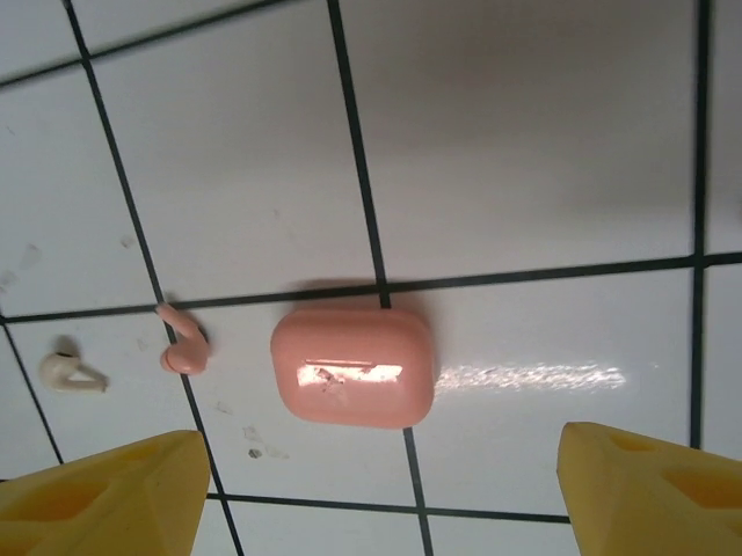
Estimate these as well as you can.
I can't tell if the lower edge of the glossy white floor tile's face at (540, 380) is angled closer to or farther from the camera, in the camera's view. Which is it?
Farther.
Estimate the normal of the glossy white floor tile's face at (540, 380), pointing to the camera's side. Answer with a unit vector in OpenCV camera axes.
(-0.27, 0.30, -0.92)
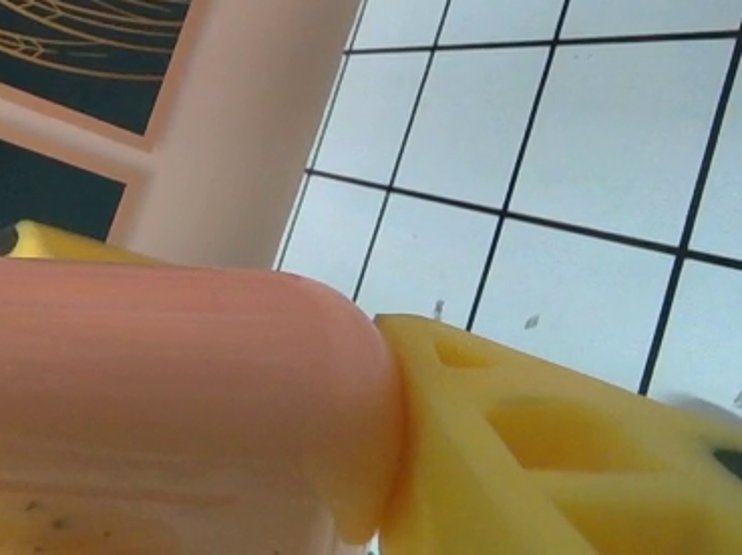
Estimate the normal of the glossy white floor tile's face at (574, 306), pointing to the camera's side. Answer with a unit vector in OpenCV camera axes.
(-0.76, -0.25, -0.60)
